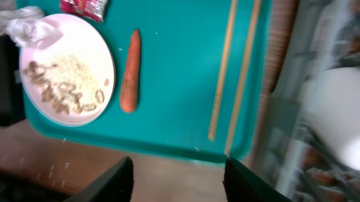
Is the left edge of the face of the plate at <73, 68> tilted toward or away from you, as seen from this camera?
Away from me
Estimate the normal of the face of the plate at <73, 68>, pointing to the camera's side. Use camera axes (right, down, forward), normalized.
x=-0.16, y=0.17, z=-0.97
